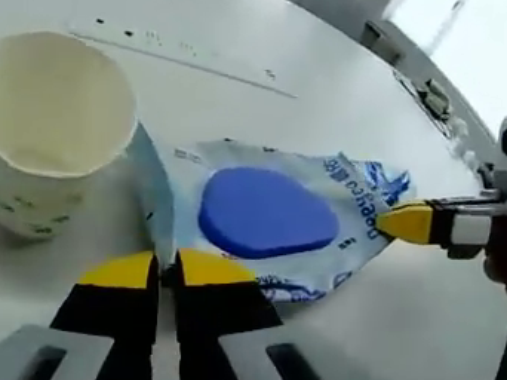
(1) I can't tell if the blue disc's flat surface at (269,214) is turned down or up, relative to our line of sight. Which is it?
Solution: up
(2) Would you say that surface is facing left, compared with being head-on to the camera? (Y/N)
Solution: N
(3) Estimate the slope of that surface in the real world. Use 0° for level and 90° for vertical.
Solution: 9°
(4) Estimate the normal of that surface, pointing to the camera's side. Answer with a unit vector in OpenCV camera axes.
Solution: [0.44, -0.63, -0.64]
